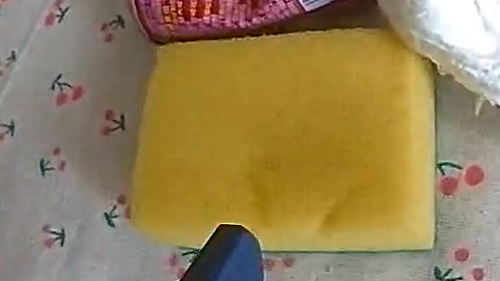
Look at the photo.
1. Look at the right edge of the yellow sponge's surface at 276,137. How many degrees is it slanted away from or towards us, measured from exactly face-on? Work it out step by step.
Normal (right, down, forward): [-0.38, -0.34, -0.86]
Result: 22 degrees towards us
